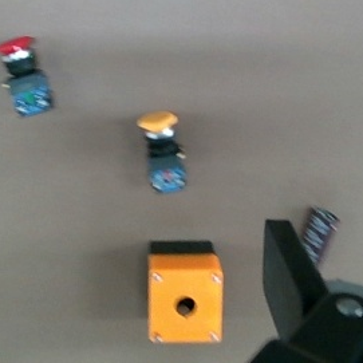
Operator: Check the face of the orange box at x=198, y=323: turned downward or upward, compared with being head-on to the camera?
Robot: Downward
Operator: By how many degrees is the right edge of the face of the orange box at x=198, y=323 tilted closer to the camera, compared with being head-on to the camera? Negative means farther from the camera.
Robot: -6
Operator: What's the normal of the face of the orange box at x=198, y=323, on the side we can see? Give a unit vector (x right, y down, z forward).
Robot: x=0.06, y=0.34, z=-0.94
